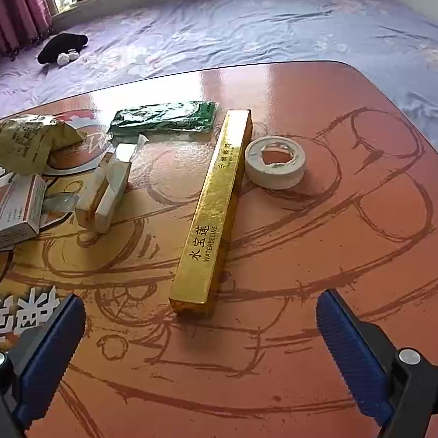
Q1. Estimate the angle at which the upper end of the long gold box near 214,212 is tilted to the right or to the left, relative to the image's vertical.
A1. Right by 13 degrees

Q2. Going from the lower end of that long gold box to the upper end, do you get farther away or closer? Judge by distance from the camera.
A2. Farther away

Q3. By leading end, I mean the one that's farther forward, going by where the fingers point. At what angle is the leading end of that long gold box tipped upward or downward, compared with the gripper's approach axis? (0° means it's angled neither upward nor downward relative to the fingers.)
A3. Up by 36 degrees

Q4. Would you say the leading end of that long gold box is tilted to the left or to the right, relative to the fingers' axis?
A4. Right

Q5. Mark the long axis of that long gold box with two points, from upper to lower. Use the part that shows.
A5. 238,107 and 188,317

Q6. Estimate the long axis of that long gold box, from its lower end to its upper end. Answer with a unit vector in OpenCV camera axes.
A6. (0.17, -0.77, 0.61)

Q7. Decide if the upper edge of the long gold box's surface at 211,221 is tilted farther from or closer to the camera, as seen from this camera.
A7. Farther

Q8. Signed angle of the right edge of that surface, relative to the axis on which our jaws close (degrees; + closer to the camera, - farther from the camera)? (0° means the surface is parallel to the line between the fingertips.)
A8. 8

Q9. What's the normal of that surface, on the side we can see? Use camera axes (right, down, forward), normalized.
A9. (-0.09, -0.63, -0.77)

